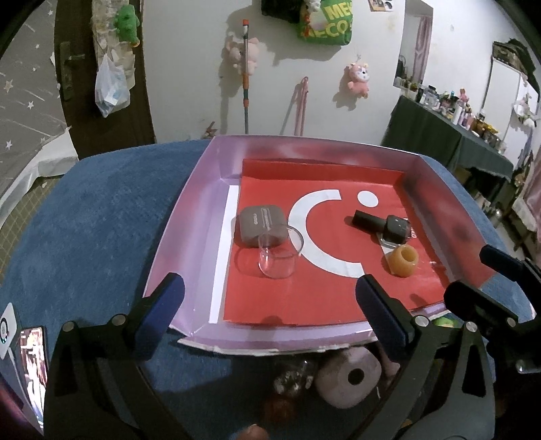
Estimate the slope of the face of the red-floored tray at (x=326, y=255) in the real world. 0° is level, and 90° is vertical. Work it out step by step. Normal (right, down, forward): x=0.05, y=-0.68, z=-0.73
Up: x=0.04, y=-0.68, z=-0.73
Result: 0 degrees
